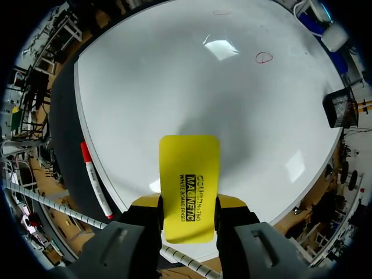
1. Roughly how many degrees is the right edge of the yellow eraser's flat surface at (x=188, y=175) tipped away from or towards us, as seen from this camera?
away from us by 1 deg
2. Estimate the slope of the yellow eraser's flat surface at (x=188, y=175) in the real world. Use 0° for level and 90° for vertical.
5 deg
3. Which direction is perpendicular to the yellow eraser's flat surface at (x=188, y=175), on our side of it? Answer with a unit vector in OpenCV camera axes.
x=0.01, y=0.01, z=-1.00
